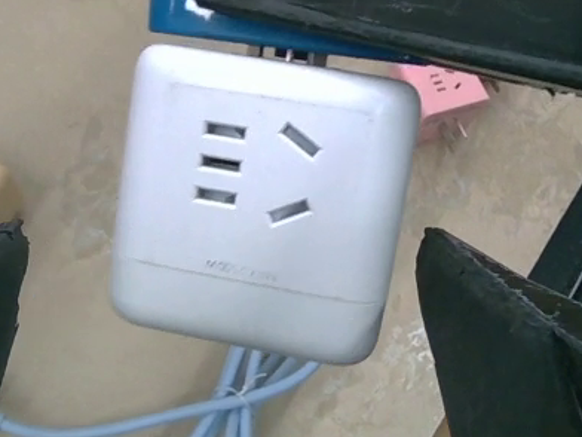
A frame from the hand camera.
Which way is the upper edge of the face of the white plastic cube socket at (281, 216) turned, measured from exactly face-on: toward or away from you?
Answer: toward
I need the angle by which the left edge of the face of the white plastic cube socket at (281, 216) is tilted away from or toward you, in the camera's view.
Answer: 6 deg away
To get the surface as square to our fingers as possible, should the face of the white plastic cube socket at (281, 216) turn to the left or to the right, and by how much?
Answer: turn it 13 deg right
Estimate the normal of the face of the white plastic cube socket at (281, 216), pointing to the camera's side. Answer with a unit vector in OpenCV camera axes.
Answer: [-0.09, 0.19, -0.98]
